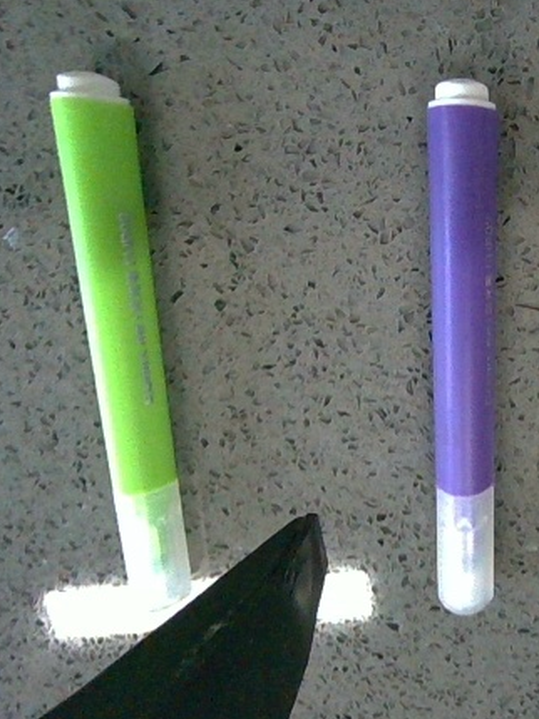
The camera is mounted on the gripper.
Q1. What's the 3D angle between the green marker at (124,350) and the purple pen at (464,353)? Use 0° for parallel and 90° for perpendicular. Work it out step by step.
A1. Ends: upper (84,72); lower (162,605)
Axis, lower to upper (right, down, forward): (-0.07, -0.98, -0.20)
Other ends: upper (462,80); lower (466,614)
Other axis, lower to upper: (-0.07, -0.97, -0.21)
Result: 1 degree

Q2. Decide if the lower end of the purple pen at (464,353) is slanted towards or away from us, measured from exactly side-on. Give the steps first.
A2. Ends: lower (466,614); upper (462,80)
Axis, upper to lower (right, down, forward): (0.07, 0.97, 0.21)
Result: away

